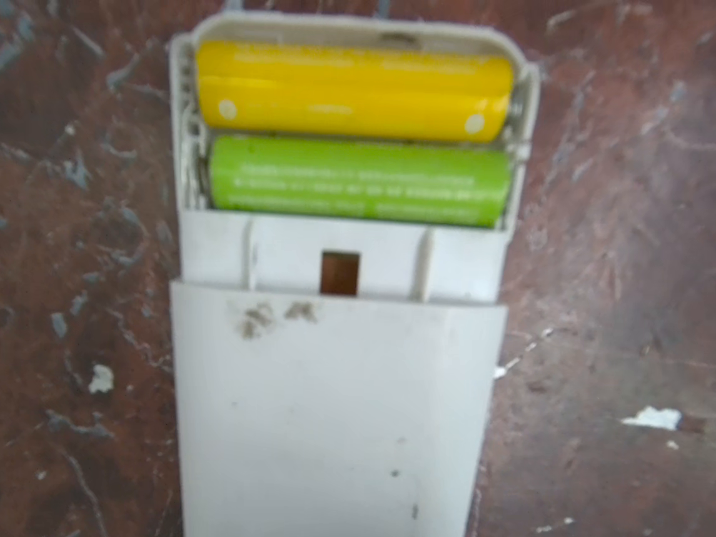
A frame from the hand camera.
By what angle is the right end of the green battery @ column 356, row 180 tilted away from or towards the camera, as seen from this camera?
away by 3 degrees

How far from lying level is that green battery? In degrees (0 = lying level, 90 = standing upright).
1 degree

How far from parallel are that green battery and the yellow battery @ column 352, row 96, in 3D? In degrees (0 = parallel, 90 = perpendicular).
1 degree

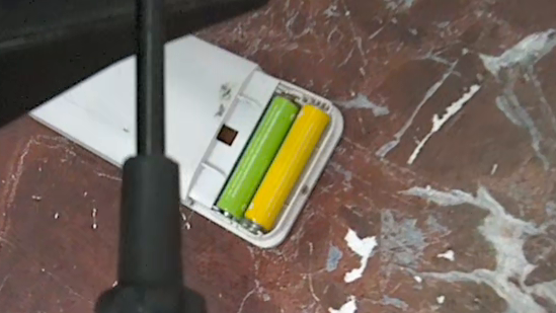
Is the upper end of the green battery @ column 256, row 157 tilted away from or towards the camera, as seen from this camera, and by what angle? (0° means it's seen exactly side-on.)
away by 10 degrees

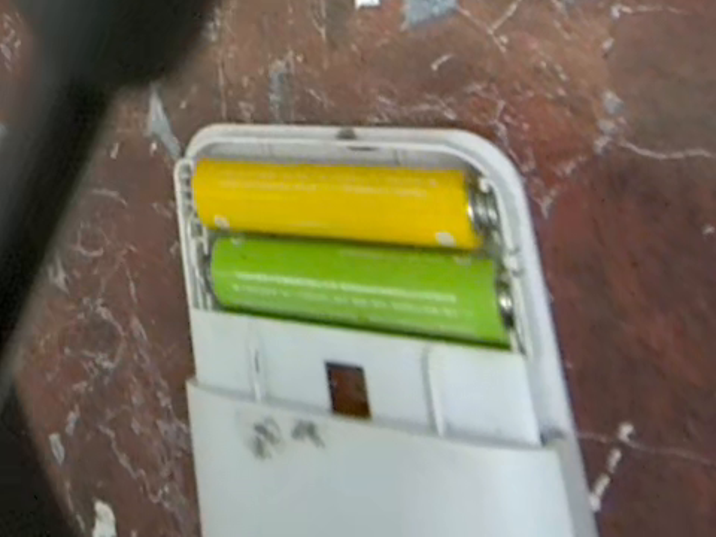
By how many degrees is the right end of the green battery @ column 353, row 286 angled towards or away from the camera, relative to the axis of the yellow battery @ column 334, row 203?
0 degrees

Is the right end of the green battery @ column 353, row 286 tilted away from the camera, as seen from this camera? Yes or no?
no

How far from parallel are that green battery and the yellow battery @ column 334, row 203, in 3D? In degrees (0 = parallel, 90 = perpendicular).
1 degree

